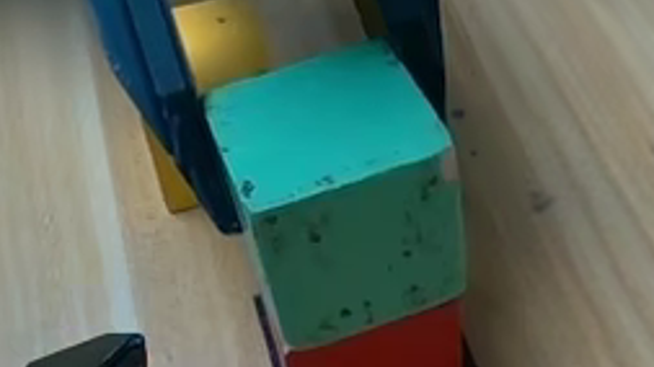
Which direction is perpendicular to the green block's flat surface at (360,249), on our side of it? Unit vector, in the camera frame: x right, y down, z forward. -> (0.27, 0.58, -0.77)
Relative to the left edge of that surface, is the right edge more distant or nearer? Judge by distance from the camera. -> more distant
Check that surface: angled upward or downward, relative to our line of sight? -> down
